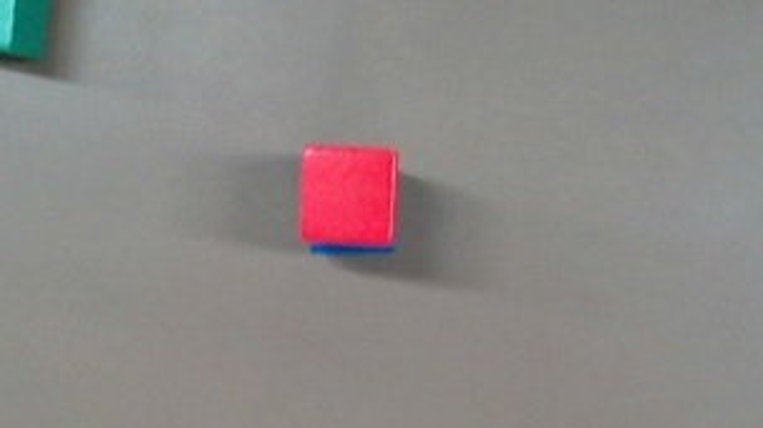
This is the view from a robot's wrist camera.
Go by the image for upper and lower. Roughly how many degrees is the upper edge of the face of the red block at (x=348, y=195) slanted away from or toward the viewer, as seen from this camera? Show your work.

Normal (right, down, forward): [-0.09, 0.03, -1.00]
Result: toward by 1 degree

